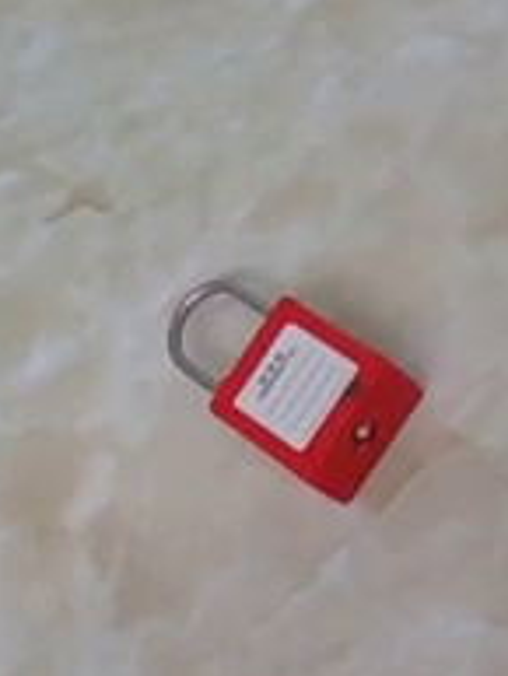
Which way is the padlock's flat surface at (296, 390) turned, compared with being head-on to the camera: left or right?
left

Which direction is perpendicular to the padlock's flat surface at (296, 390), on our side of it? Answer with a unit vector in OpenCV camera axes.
x=-0.58, y=-0.42, z=-0.70

